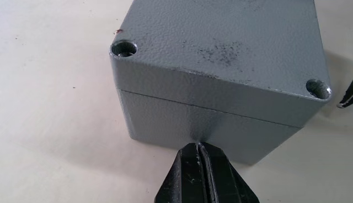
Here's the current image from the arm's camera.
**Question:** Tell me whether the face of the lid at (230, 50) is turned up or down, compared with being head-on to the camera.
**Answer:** Up.

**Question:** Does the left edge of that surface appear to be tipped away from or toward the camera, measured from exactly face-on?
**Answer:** Toward the camera.

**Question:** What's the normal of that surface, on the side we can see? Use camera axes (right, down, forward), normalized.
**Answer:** (0.11, -0.58, -0.81)

